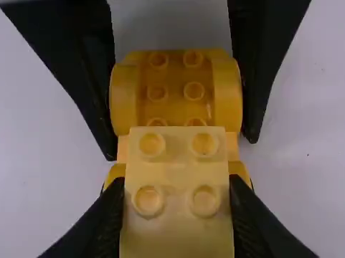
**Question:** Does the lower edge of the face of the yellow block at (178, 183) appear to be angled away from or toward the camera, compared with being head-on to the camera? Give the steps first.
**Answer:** Normal (right, down, forward): x=-0.04, y=-0.35, z=-0.94
Result: toward the camera

